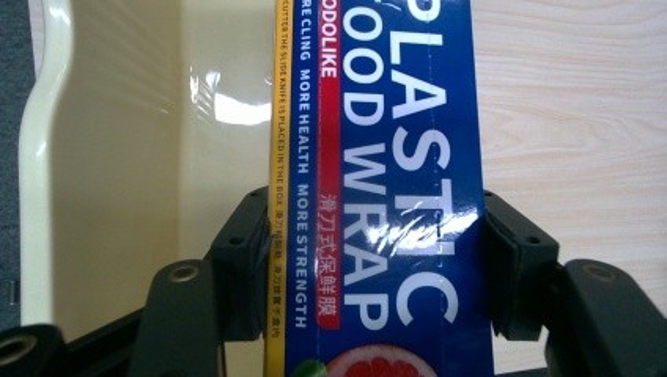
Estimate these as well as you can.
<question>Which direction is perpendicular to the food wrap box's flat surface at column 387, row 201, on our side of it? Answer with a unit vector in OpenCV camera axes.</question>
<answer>x=0.06, y=-0.17, z=-0.98</answer>
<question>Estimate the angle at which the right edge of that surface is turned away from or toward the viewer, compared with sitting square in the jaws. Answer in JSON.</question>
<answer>{"direction": "away", "degrees": 4}</answer>
